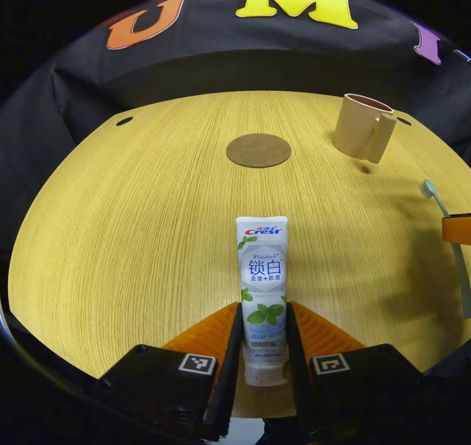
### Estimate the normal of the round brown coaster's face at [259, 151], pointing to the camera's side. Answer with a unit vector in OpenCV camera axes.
(-0.10, -0.52, -0.85)

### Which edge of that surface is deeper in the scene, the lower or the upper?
upper

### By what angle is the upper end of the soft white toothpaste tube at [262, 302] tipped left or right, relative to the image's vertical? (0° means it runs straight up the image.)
1 degree left

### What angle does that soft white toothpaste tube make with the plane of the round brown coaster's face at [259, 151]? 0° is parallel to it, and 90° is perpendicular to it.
20 degrees

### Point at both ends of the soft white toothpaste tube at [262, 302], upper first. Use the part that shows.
[261, 216] and [265, 386]

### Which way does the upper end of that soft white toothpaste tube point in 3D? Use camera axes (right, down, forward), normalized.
(0.02, -0.98, 0.19)

